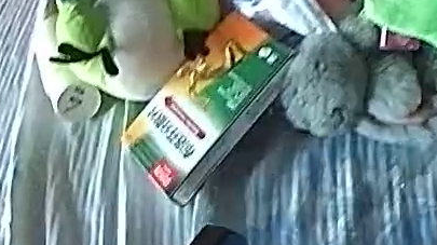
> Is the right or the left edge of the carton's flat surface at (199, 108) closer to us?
the right edge
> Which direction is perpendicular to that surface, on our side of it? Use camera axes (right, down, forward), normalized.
x=-0.52, y=-0.46, z=-0.72
